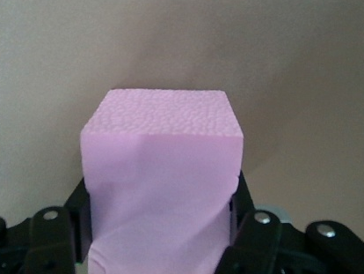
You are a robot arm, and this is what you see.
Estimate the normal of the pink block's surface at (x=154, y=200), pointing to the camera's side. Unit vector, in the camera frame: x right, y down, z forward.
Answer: x=0.02, y=0.43, z=-0.90
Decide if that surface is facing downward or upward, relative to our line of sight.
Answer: Down
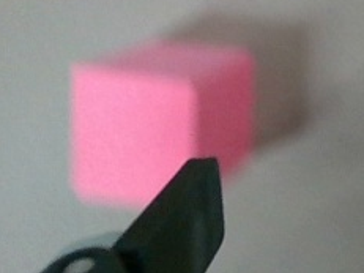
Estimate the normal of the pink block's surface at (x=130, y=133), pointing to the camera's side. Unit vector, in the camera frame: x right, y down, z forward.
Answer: x=-0.49, y=0.32, z=-0.81
